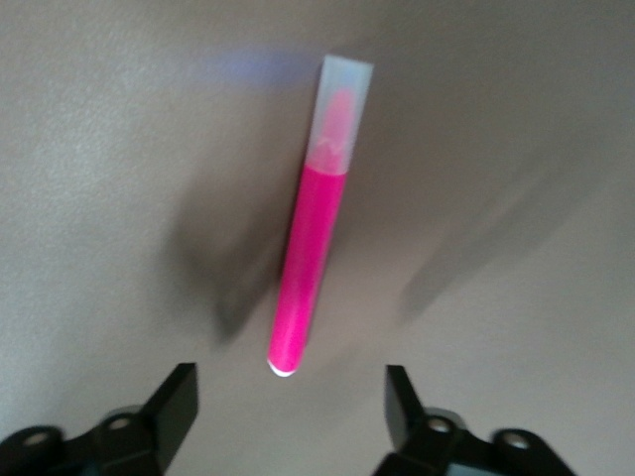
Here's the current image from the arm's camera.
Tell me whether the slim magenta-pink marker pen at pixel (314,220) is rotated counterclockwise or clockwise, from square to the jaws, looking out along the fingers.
clockwise
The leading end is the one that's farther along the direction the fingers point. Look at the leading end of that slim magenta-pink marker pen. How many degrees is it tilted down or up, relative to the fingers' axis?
down by 72 deg
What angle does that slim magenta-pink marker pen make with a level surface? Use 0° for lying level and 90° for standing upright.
3 deg
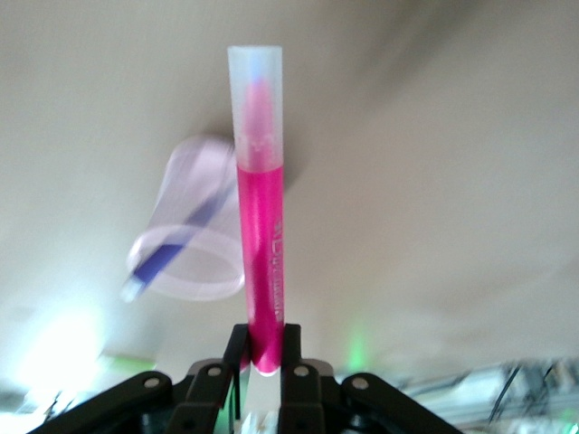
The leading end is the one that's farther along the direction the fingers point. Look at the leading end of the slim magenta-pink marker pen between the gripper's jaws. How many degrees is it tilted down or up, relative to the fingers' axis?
down by 70 deg
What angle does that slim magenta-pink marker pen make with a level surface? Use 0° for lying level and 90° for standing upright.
25 deg
